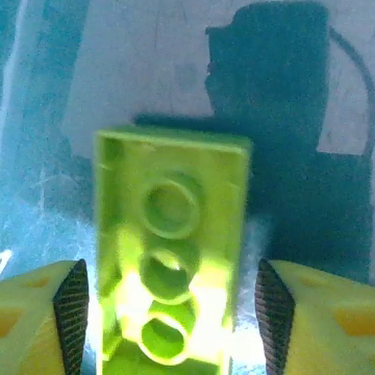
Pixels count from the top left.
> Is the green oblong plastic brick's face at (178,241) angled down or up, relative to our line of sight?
Down.
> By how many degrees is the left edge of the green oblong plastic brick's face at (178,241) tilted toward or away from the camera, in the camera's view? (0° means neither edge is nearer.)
Away by 14 degrees.
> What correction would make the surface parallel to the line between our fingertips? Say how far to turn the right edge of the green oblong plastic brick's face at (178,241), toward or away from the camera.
Turn it away from the camera by 14 degrees.
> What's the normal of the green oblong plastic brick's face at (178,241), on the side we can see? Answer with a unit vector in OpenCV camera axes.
[-0.20, 0.33, -0.92]
